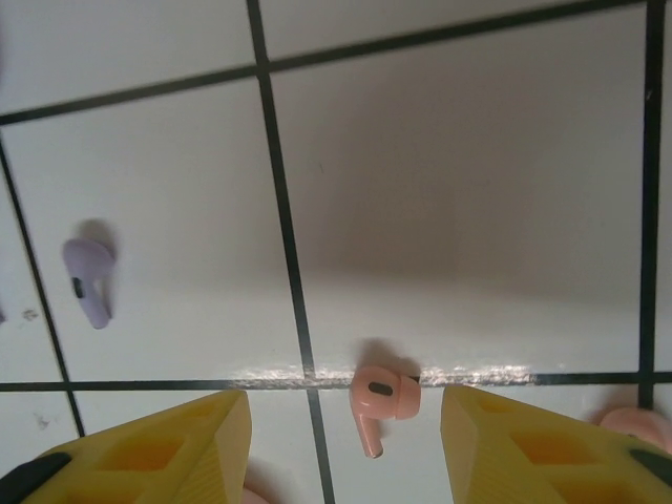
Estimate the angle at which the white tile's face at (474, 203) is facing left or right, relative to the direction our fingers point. left by 11 deg
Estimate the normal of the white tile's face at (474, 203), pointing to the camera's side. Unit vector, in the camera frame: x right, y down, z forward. [-0.20, 0.22, -0.96]
